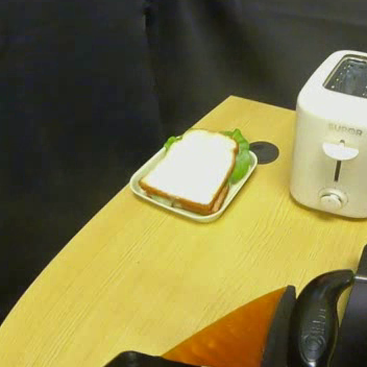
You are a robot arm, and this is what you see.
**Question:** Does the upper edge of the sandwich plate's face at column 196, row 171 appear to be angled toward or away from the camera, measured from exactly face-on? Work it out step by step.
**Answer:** Normal (right, down, forward): (-0.17, -0.61, -0.77)
Result: Away

